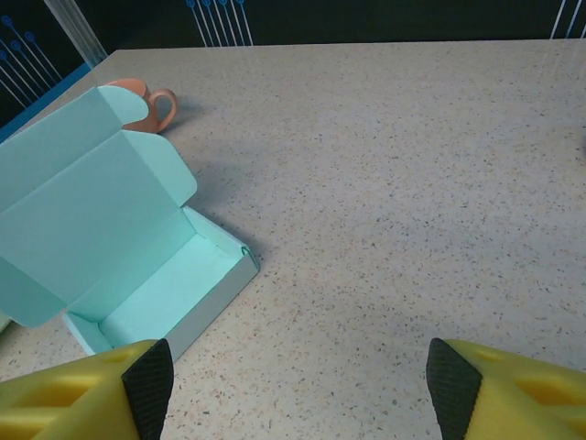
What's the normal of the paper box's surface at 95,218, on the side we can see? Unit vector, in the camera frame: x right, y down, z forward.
x=0.72, y=0.28, z=-0.63
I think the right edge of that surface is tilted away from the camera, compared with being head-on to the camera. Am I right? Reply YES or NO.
YES
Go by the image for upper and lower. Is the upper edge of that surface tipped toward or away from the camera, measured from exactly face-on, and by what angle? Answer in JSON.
{"direction": "toward", "degrees": 17}
